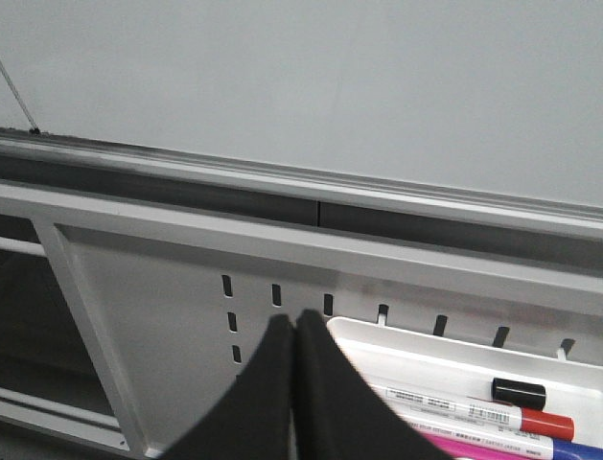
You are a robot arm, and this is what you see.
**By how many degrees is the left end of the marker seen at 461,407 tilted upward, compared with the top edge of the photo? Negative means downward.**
12

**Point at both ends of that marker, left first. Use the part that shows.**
363,386 and 573,430

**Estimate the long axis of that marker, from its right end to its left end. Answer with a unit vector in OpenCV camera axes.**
(-0.97, -0.13, 0.22)

